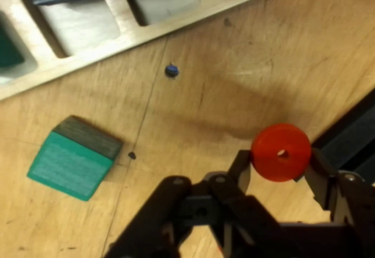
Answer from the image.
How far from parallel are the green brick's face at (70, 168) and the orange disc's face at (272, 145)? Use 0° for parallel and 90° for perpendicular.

11°

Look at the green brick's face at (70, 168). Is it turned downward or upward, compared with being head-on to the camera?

downward

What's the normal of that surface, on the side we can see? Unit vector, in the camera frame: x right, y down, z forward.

x=0.02, y=0.35, z=-0.94

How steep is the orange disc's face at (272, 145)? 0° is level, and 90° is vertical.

12°

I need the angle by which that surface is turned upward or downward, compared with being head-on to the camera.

15° downward

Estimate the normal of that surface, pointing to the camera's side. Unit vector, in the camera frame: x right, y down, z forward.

x=-0.08, y=0.20, z=-0.98

